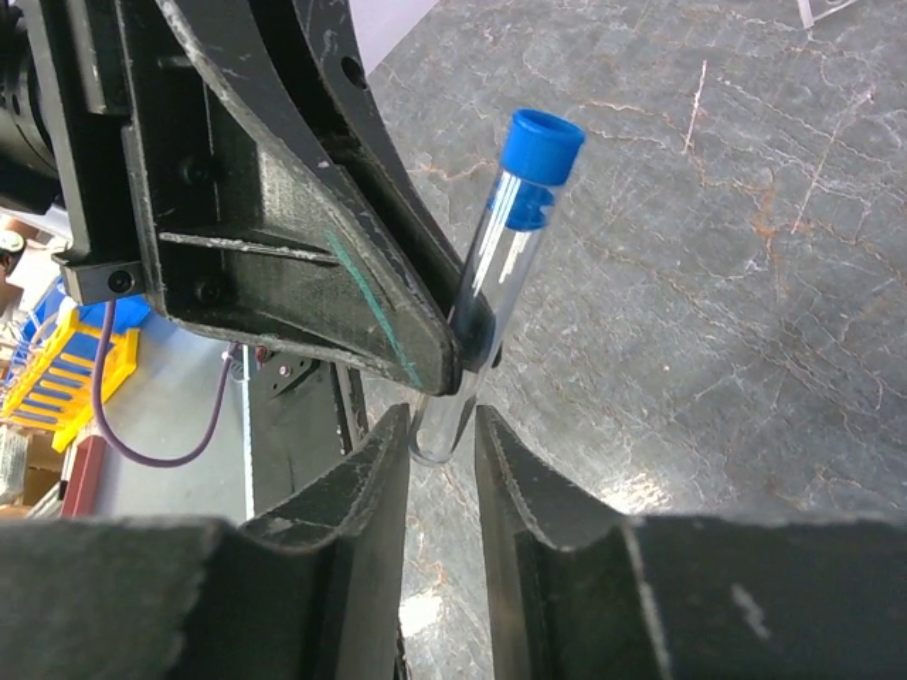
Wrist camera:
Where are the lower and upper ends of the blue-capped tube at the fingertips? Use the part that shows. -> [434, 466] and [550, 114]
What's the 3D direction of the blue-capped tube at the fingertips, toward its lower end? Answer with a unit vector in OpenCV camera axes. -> x=-0.22, y=0.75, z=0.63
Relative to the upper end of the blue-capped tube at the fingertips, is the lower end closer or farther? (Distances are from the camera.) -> Farther.
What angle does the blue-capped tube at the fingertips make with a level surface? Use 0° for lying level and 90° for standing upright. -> 35°.
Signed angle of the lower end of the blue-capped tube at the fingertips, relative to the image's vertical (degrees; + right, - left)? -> -18
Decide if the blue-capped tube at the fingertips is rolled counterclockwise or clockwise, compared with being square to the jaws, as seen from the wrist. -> Clockwise.
